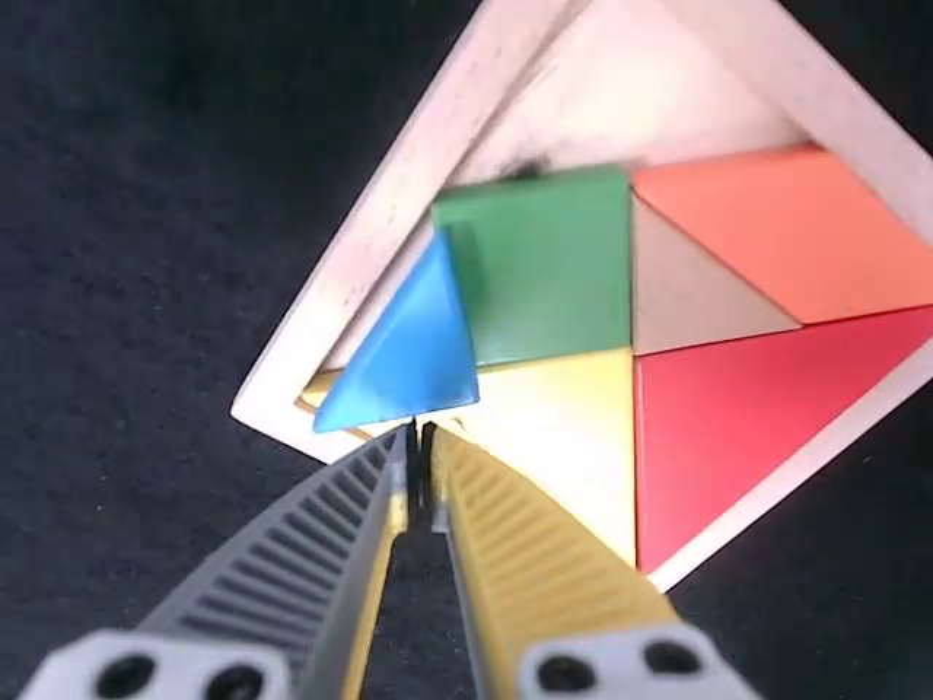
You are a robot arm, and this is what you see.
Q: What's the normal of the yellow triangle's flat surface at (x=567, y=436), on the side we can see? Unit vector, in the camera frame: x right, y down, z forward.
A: (0.07, 0.54, -0.84)
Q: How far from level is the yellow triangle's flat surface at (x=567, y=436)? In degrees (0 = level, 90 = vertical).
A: 1 degree
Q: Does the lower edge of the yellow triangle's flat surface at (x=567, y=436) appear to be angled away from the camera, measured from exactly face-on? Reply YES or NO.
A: YES
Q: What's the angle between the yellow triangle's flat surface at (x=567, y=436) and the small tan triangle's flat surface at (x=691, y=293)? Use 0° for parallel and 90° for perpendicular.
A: 0 degrees
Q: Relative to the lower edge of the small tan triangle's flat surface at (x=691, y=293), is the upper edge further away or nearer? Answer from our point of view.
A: nearer
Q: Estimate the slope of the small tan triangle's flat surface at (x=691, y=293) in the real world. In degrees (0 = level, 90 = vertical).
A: 1 degree
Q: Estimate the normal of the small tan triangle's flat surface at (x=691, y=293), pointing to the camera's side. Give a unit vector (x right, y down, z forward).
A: (0.06, 0.54, -0.84)
